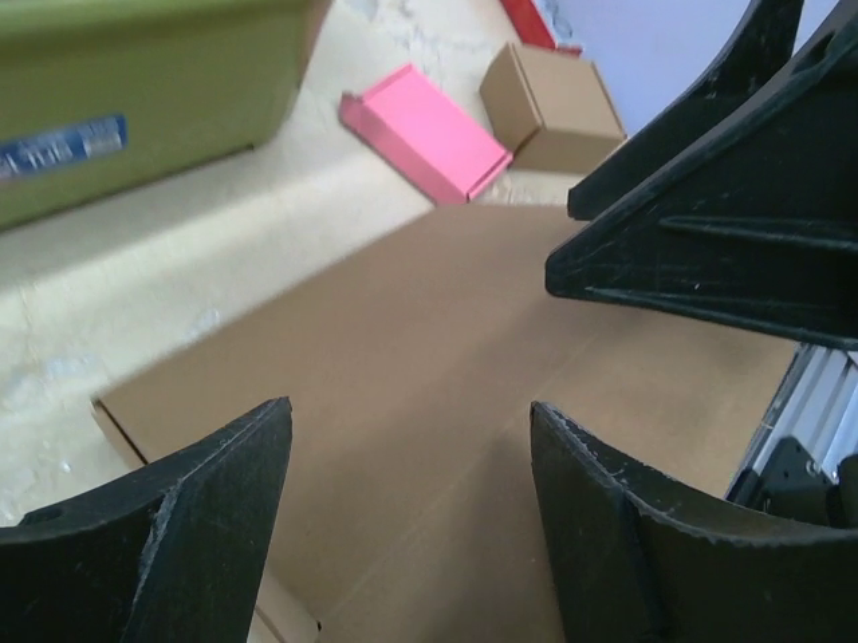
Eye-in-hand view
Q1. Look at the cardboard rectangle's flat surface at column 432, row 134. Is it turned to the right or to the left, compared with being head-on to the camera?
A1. To the right

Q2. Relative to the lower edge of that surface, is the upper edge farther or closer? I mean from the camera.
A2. Farther

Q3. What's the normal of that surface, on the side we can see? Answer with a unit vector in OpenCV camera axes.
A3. x=0.40, y=-0.38, z=-0.83

